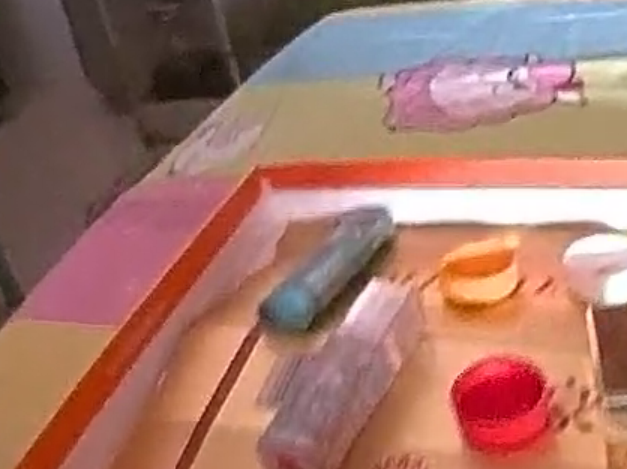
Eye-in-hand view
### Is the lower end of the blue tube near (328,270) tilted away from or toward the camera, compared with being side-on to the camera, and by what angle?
46° toward the camera

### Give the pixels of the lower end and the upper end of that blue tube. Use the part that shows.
(270,330) and (387,211)

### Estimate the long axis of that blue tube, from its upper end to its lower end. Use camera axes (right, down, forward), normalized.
x=-0.50, y=0.46, z=-0.73

